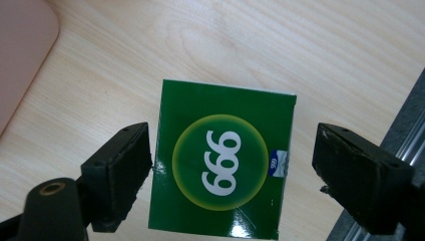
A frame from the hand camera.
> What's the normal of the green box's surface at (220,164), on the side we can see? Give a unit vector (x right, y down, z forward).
x=0.05, y=0.03, z=-1.00
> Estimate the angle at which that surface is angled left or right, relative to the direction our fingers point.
3 deg right.
